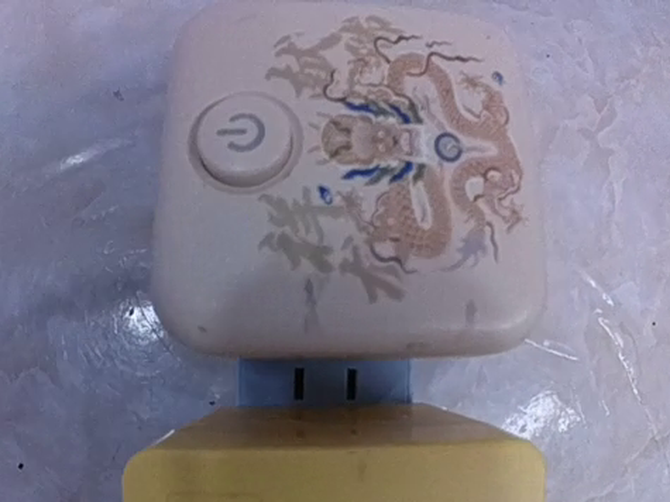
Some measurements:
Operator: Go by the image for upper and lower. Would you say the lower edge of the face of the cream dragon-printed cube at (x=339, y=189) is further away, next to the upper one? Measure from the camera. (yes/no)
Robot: no
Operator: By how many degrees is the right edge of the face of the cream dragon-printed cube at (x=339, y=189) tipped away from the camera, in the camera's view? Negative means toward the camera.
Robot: 6
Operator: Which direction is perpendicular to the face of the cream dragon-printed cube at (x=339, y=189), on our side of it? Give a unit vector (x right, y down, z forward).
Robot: [0.09, -0.20, -0.98]
